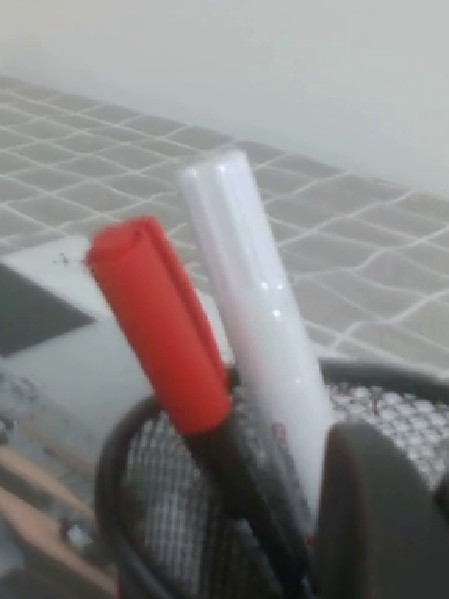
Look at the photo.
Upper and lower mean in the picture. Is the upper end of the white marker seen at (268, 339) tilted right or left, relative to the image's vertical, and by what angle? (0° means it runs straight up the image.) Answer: left by 19 degrees
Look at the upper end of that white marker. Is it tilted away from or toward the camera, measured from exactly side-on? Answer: toward
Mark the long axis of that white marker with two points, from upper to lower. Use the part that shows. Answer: (207, 157) and (332, 529)
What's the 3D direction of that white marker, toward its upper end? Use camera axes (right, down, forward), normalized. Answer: (-0.31, -0.91, -0.27)
